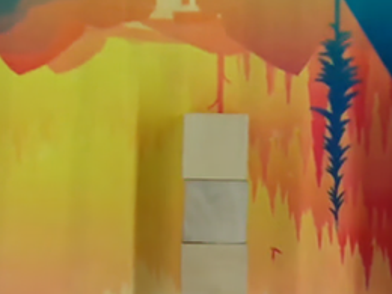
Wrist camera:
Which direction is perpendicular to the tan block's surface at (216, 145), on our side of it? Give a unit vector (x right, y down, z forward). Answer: [0.01, -0.04, -1.00]
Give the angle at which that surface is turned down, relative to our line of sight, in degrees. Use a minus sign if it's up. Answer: -2
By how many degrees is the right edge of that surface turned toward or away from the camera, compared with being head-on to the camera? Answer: away from the camera by 2°
